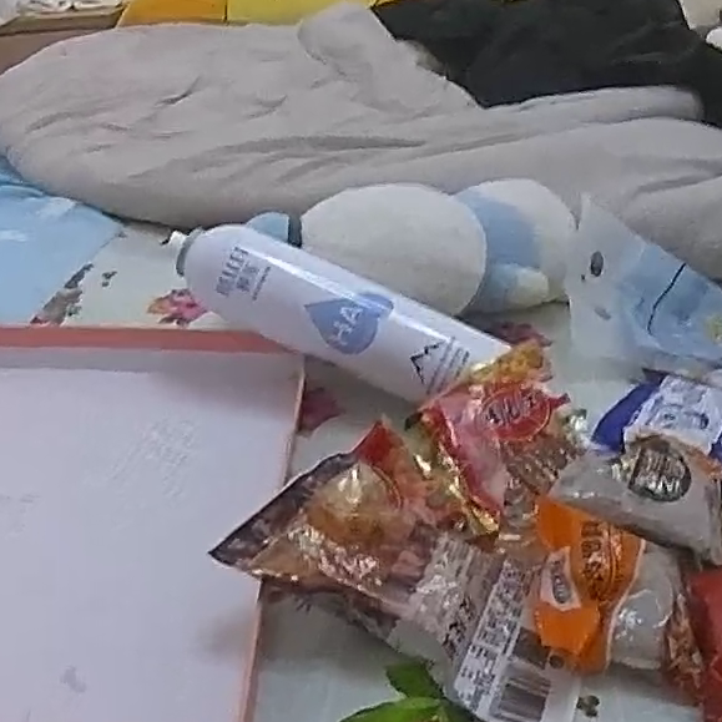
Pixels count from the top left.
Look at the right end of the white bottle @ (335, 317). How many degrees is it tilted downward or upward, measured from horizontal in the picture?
24 degrees down
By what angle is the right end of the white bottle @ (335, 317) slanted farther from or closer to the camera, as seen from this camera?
10 degrees closer
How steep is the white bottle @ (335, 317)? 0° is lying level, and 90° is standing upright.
16 degrees
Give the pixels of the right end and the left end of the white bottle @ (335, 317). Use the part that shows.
(489, 387) and (180, 249)
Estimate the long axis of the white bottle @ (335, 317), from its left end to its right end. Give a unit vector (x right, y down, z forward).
[0.90, 0.42, -0.12]
